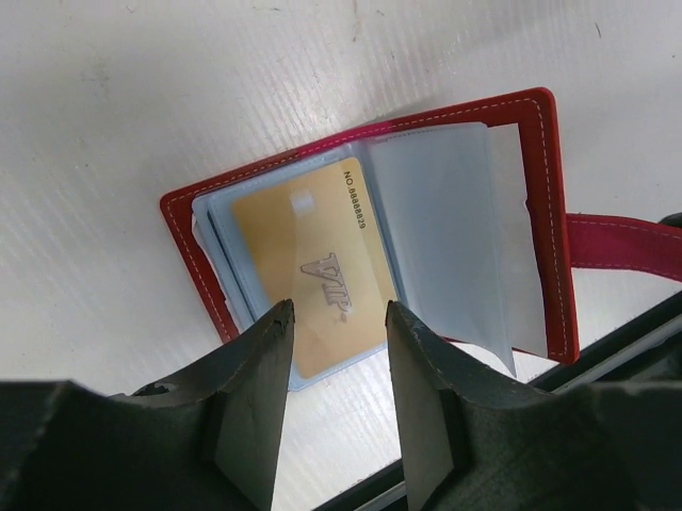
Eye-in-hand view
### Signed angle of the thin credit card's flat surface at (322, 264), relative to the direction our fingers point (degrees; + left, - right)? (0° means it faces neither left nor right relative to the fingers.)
-23

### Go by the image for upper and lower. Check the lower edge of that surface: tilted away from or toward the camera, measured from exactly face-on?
away

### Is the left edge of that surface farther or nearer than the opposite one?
nearer

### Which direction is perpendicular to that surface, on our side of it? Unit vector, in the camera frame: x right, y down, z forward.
x=0.32, y=0.27, z=-0.91

